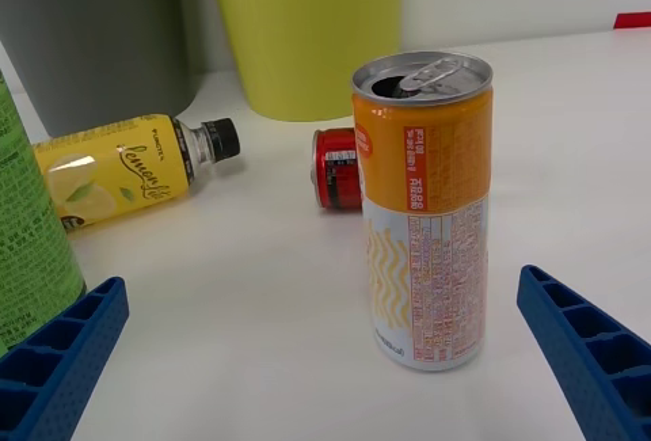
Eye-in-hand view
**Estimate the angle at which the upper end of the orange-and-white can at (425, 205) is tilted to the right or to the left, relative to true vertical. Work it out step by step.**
Ends: upper (420, 52); lower (430, 369)
Axis, lower to upper (right, down, forward): [-0.10, -0.83, -0.55]
Up: [-0.11, -0.81, -0.58]
Result: 0 deg

